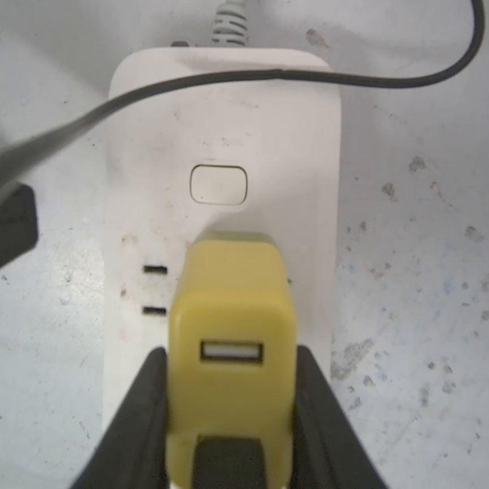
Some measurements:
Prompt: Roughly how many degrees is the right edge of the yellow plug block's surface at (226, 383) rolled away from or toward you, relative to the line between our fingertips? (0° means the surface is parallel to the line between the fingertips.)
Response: 1 degree toward

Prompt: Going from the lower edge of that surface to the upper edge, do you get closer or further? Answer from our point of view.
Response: closer

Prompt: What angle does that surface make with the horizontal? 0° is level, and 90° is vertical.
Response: 5 degrees

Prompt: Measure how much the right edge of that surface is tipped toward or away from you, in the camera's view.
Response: 2 degrees toward

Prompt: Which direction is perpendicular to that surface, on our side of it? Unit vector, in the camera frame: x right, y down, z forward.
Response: (0.01, 0.22, -0.98)

